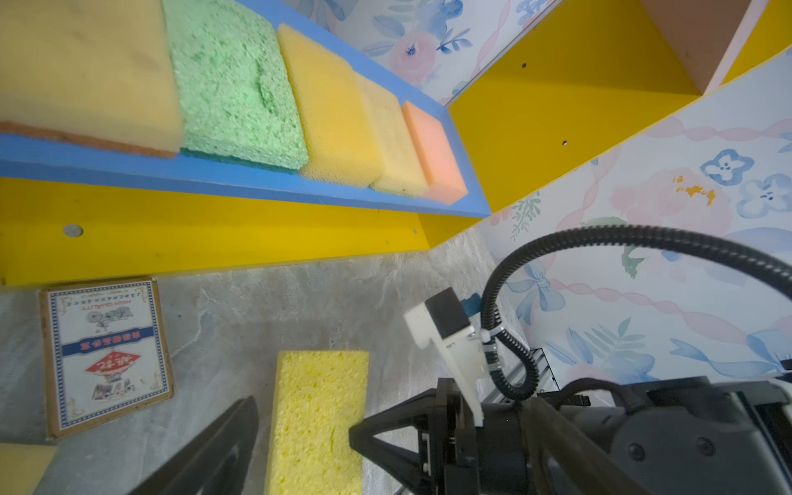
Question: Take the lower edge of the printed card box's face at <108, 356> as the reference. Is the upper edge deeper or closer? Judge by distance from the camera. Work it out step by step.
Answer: Normal (right, down, forward): x=0.69, y=-0.42, z=-0.59
Result: Deeper

